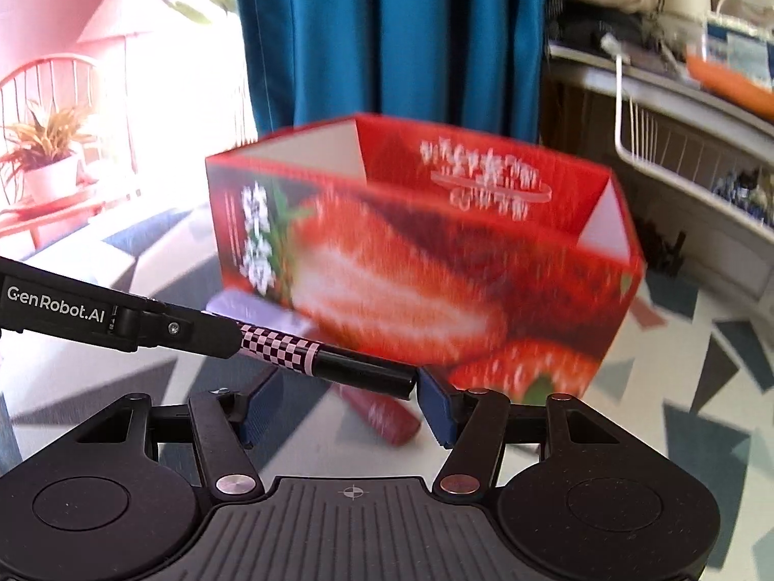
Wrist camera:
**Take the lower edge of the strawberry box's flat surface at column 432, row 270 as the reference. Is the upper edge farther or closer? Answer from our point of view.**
Closer

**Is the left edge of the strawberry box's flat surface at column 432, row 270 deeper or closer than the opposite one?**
Deeper

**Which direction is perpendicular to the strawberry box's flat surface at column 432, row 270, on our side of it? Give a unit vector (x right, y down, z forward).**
[-0.47, 0.46, -0.75]

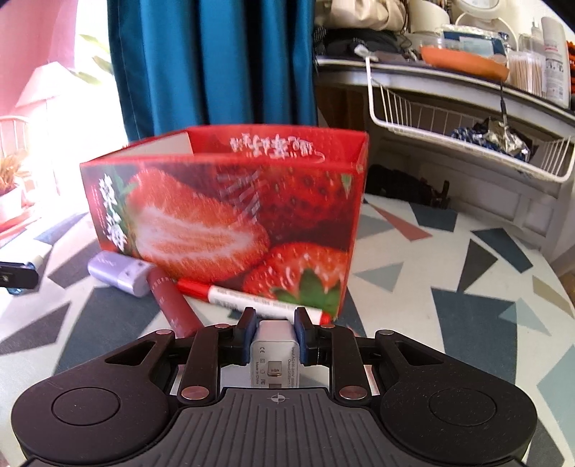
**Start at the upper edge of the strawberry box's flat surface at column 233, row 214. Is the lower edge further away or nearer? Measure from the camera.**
Further away

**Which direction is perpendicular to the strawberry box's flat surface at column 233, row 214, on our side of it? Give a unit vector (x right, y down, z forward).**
[-0.31, 0.44, -0.84]

